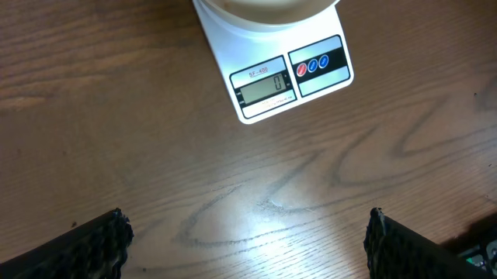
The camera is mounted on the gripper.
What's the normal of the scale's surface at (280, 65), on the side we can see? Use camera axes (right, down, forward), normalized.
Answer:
(0.14, 0.16, -0.98)
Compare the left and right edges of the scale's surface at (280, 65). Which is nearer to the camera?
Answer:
Left
